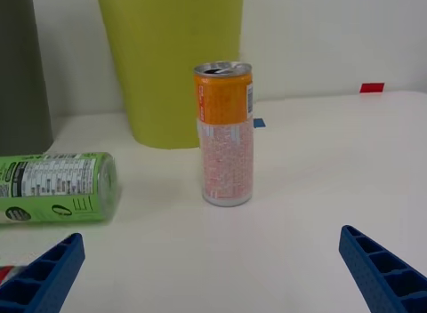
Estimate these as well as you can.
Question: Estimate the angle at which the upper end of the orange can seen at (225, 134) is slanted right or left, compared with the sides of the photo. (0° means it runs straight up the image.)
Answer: 5 degrees left

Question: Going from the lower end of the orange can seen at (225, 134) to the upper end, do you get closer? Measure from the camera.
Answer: Yes

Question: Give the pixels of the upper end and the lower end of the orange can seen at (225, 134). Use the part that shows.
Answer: (219, 61) and (231, 206)

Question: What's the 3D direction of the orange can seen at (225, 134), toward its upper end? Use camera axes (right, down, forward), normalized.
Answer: x=-0.09, y=-0.88, z=-0.47

